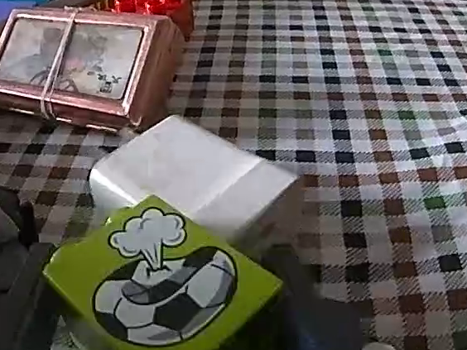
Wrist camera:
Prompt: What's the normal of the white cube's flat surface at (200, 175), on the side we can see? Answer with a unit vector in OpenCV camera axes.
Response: (-0.03, -0.74, -0.68)

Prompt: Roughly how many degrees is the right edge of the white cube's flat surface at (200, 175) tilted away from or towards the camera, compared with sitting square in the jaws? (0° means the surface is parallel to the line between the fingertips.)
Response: 7 degrees towards

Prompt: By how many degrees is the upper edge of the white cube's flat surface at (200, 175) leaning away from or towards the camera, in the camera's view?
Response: 48 degrees away

